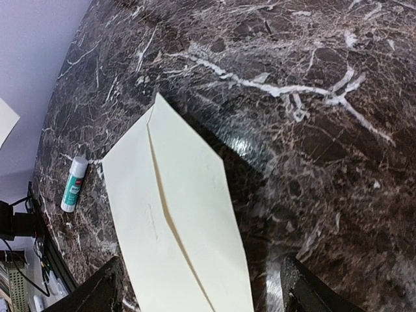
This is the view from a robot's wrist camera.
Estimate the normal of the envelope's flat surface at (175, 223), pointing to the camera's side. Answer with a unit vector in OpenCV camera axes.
(-0.58, -0.15, -0.80)
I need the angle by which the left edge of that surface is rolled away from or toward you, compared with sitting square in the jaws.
away by 36 degrees
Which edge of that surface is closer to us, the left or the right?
right
